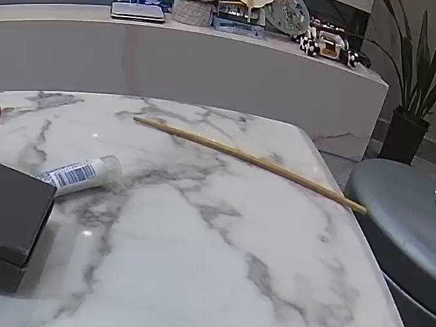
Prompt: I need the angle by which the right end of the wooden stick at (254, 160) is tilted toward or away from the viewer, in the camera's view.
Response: 7 degrees toward the viewer

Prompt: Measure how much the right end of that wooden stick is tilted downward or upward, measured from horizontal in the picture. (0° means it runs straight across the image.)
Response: 22 degrees downward

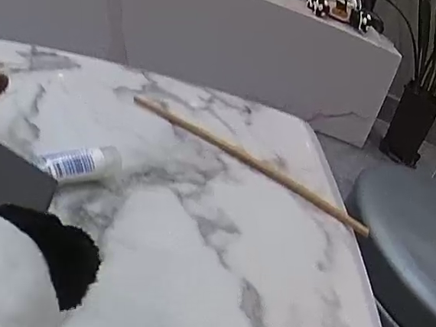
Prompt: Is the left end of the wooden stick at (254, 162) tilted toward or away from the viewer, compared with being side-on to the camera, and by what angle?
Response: 4 degrees away from the viewer

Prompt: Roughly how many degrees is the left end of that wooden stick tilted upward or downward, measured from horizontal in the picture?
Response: 30 degrees upward

